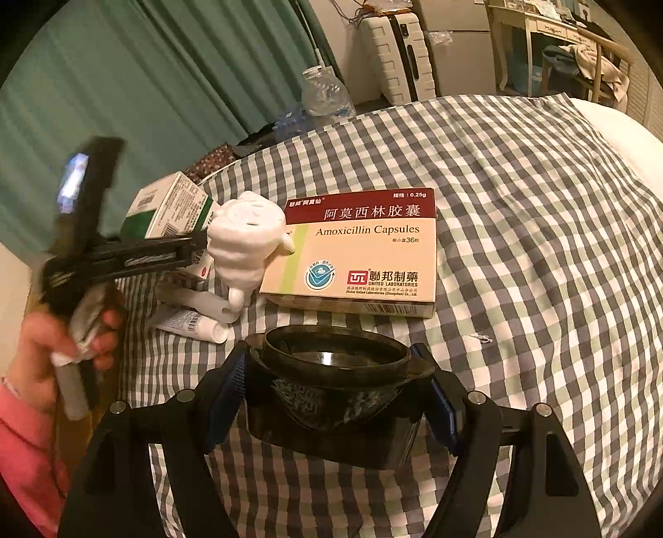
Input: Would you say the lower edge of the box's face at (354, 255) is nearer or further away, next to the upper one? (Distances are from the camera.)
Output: nearer
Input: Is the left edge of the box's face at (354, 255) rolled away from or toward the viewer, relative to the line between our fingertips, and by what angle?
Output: away by 21 deg
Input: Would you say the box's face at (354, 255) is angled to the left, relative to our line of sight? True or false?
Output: true
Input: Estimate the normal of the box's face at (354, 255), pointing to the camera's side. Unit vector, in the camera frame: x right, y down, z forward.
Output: (-0.35, -0.40, -0.85)
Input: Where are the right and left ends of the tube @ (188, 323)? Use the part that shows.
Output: (227, 335) and (150, 310)
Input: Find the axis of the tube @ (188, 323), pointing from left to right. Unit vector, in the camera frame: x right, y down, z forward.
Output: (0.90, 0.02, -0.44)
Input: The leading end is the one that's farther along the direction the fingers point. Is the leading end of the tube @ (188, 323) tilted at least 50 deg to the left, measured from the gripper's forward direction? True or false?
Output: true
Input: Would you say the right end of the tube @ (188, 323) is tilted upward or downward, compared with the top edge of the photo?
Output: down
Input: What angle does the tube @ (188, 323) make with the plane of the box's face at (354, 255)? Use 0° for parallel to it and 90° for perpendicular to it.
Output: 2 deg
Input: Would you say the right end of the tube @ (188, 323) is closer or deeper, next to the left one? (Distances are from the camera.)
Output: closer
